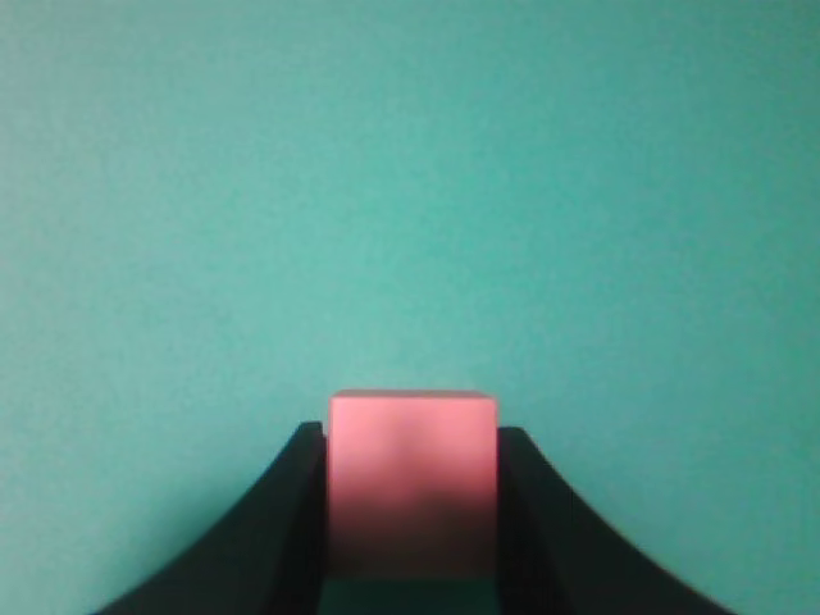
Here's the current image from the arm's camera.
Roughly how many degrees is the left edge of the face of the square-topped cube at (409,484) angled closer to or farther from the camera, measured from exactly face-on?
Closer to the camera by 1°
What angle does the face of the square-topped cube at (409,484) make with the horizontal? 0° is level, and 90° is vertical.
1°
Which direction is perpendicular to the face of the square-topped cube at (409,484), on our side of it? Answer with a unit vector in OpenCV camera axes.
x=0.02, y=-0.09, z=-1.00
